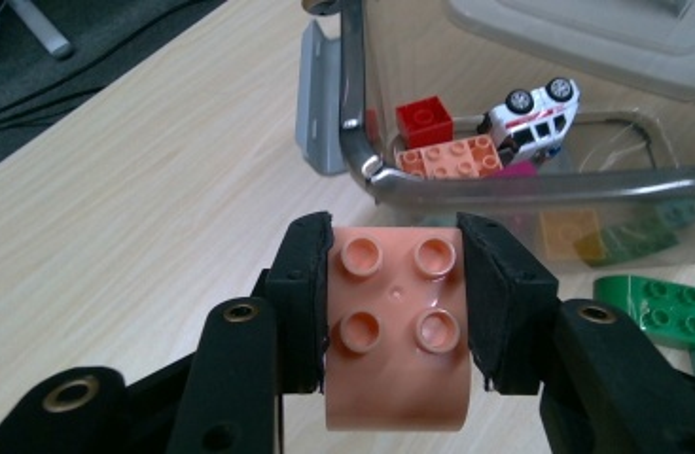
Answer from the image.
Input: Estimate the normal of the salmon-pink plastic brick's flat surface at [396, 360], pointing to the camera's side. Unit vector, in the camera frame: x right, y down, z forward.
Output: (-0.02, -0.34, -0.94)
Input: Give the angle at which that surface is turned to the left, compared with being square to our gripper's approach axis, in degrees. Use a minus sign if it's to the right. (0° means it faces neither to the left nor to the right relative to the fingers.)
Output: 0
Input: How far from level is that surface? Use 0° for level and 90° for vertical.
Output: 9°.
